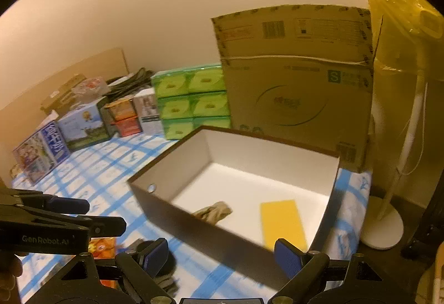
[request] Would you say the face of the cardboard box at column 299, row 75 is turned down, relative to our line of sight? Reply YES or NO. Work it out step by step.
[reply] Normal (right, down, forward): (-0.62, 0.50, -0.61)
Result: YES
